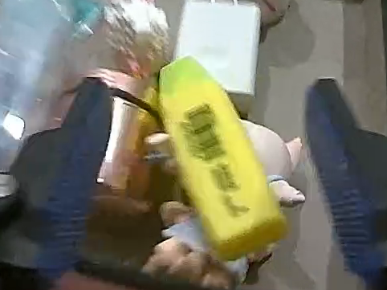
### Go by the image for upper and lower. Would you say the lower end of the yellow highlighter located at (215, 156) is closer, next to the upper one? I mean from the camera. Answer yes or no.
yes

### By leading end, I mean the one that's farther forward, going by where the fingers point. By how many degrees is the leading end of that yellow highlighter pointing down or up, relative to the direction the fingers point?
9 degrees up

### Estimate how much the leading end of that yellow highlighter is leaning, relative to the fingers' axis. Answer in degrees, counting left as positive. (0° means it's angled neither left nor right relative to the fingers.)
14

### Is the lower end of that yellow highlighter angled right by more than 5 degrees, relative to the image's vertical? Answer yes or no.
yes

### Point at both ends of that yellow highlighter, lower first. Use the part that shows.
(253, 252) and (179, 59)

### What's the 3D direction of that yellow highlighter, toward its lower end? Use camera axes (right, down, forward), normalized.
x=0.22, y=0.68, z=-0.70

